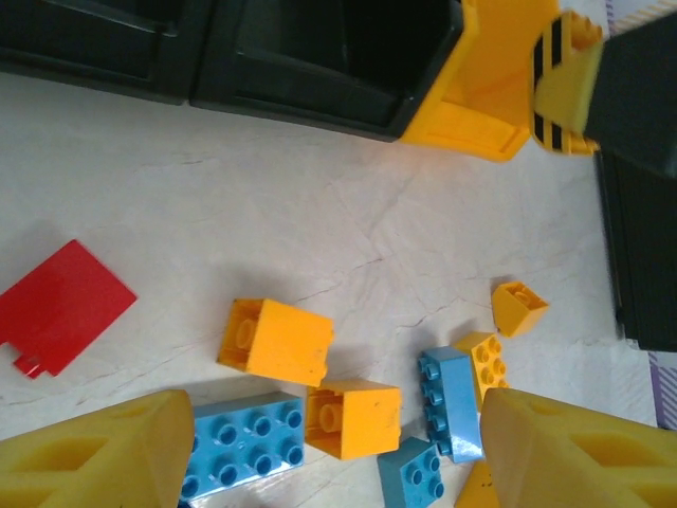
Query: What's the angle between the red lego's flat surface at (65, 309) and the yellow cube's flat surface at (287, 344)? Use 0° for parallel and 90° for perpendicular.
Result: 1°.
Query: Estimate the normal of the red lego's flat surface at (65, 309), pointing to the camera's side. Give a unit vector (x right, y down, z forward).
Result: (0.61, -0.08, -0.79)
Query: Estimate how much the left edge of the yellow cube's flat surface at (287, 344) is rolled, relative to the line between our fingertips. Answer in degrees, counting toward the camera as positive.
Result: 37
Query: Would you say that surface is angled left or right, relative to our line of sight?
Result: Right.
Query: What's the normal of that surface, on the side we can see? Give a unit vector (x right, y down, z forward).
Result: (0.61, -0.09, -0.78)
